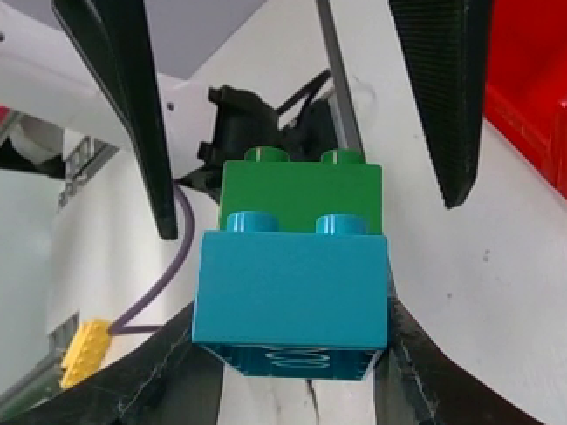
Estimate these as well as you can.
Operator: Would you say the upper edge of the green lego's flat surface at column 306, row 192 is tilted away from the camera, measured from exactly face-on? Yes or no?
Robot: yes
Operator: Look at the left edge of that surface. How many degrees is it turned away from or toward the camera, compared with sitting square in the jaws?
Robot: 5 degrees toward
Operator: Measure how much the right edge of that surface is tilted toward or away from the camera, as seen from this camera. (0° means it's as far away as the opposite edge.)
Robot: 3 degrees away
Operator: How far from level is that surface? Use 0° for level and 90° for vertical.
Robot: 50 degrees
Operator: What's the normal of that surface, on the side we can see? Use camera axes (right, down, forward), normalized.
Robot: (0.01, -0.32, -0.95)
